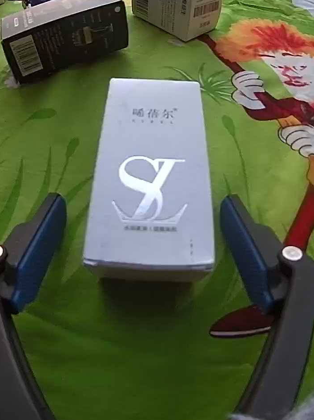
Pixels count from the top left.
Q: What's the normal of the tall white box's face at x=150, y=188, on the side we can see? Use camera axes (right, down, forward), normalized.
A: x=0.05, y=-0.35, z=-0.94
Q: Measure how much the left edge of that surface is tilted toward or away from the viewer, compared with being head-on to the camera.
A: 1° toward
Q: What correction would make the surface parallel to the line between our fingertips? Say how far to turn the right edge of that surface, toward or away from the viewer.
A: 0°
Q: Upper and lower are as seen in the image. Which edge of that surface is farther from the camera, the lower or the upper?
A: upper
